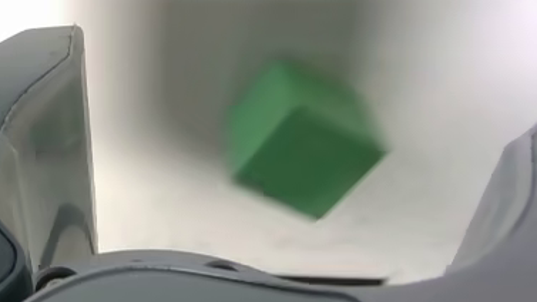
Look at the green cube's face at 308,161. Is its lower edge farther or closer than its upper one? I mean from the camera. Farther
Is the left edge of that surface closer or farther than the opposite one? Closer
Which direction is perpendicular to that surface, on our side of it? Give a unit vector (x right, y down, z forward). x=0.14, y=0.59, z=-0.80
